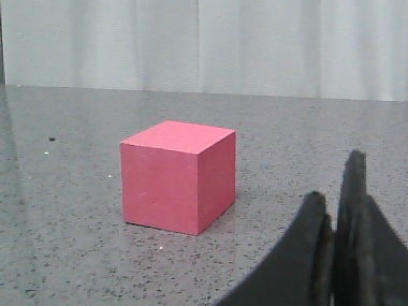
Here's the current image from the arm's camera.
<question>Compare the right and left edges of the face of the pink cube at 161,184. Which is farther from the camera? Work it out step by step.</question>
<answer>Normal (right, down, forward): [-0.49, 0.30, -0.82]
Result: left</answer>
